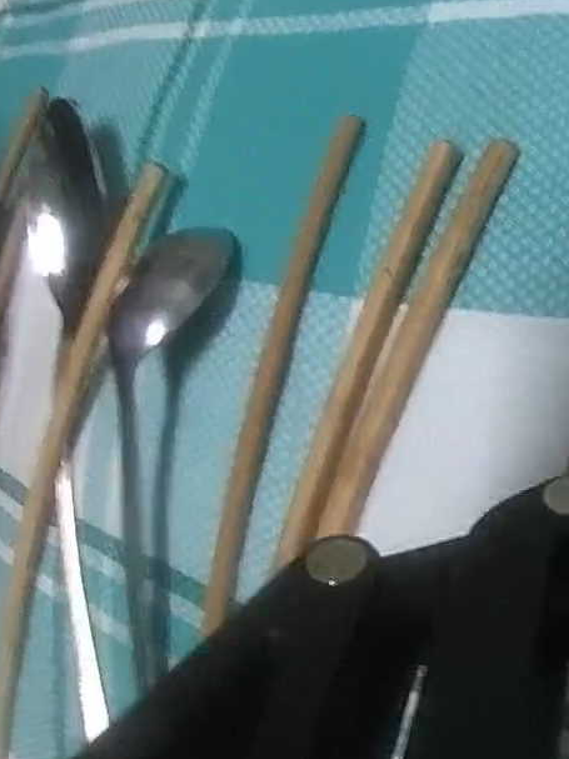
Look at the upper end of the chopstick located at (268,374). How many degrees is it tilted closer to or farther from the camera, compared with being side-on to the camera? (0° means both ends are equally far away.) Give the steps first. Ends: upper (355,116); lower (214,637)
Axis, lower to upper (right, down, forward): (0.30, -0.95, -0.05)
Result: 3 degrees closer to the camera
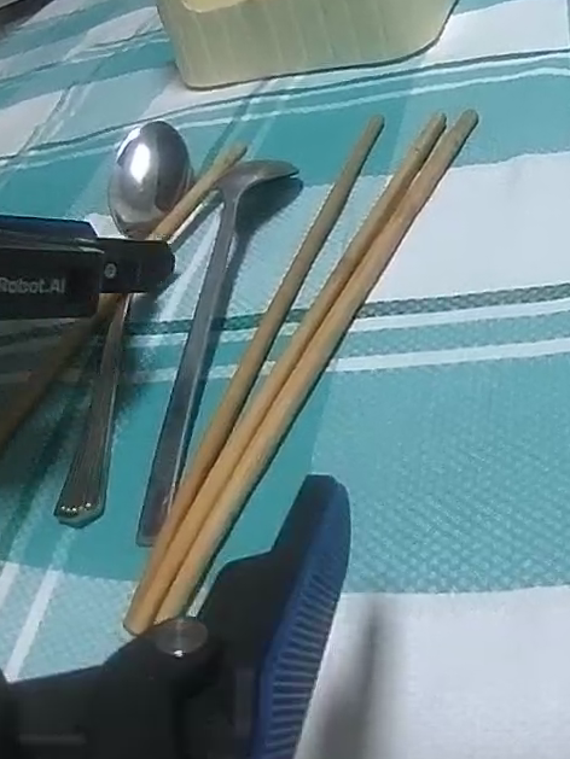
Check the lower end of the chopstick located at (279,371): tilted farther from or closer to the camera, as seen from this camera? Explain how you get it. Ends: lower (125,629); upper (446,119)
Axis, upper to lower (right, down, forward): (-0.46, 0.73, -0.51)
Result: closer to the camera
